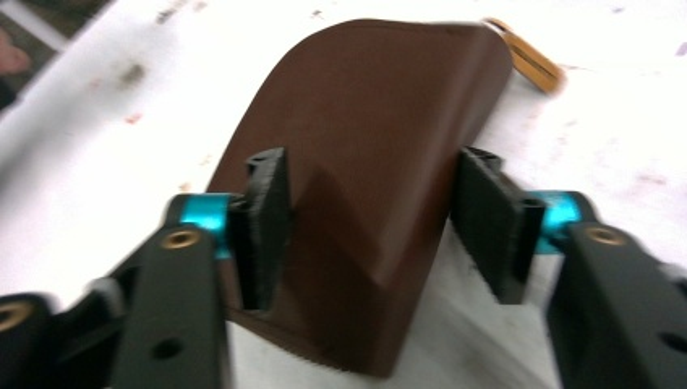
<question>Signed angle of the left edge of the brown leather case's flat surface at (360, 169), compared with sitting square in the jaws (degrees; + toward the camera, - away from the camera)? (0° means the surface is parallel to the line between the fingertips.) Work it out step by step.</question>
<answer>Normal (right, down, forward): (-0.44, -0.35, -0.83)
Line between the fingertips: (1.00, 0.01, 0.01)
Result: -26</answer>
